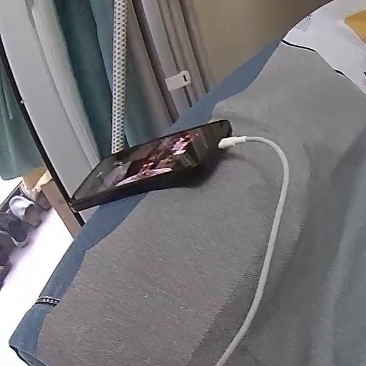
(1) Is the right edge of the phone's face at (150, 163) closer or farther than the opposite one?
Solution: closer
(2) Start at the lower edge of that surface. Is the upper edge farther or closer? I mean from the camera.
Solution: farther
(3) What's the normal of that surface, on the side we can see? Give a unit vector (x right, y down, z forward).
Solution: [-0.45, -0.78, -0.43]
